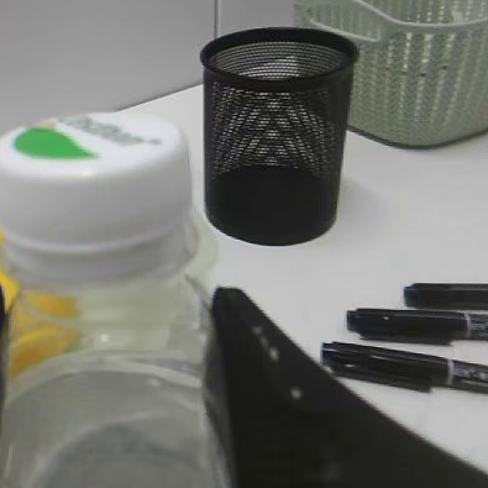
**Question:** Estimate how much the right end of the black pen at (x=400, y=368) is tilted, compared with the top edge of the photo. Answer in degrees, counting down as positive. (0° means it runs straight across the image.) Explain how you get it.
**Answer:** Ends: right (x=487, y=381); left (x=321, y=357)
Result: 8

